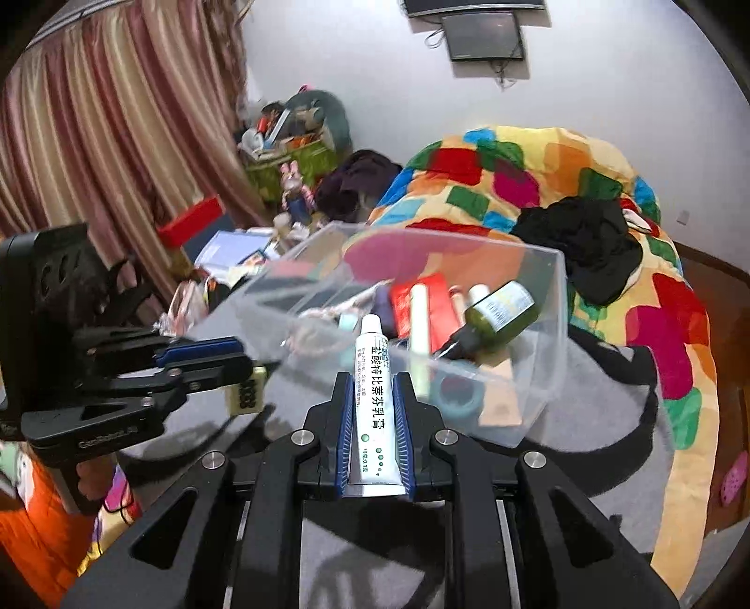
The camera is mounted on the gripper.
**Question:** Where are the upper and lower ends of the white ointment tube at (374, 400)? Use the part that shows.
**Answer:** (370, 314) and (376, 485)

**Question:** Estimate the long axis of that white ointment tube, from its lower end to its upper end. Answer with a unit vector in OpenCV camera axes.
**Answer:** (-0.03, -0.60, 0.80)

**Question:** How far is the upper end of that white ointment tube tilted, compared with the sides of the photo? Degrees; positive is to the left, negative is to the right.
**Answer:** 2

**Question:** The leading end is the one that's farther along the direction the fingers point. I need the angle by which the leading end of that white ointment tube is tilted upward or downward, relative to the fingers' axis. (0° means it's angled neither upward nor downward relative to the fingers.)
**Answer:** 23° upward

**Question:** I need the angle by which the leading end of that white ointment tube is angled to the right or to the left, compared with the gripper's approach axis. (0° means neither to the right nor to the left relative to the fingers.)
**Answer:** 1° to the left

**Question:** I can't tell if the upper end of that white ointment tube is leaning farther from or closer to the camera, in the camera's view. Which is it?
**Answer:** farther from the camera

